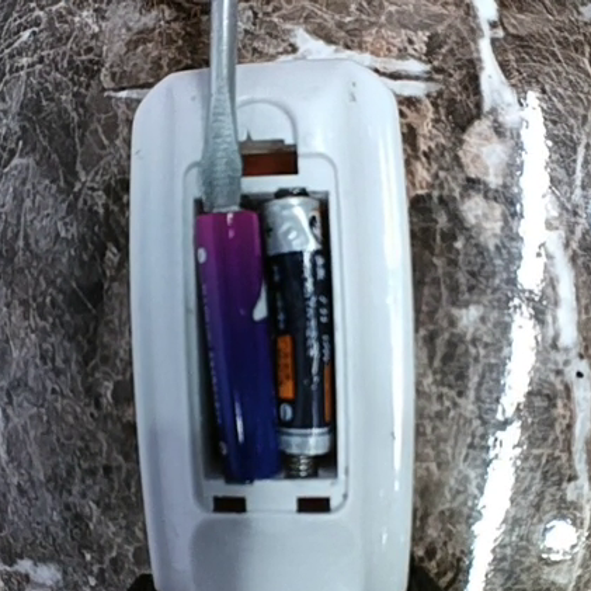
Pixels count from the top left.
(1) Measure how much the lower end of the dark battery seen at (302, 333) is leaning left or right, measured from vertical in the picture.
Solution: 2 deg right
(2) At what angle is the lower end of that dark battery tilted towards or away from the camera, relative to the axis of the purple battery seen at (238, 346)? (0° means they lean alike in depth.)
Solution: 2 deg towards the camera
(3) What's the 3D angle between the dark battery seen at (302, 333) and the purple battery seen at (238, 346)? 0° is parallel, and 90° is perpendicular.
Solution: 3 deg
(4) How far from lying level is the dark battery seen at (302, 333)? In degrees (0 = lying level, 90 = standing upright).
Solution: 2 deg
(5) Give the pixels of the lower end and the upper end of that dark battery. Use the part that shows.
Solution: (307, 476) and (296, 189)
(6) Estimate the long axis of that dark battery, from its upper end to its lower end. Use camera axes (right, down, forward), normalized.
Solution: [0.04, 1.00, -0.06]
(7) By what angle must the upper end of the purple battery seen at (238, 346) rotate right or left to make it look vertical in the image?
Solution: turn it 5 deg right
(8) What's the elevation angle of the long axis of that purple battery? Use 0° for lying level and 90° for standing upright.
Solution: 0 deg
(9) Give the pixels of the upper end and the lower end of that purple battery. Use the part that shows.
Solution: (227, 212) and (251, 481)
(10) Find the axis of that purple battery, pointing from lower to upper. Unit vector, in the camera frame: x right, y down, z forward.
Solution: [-0.09, -1.00, 0.03]
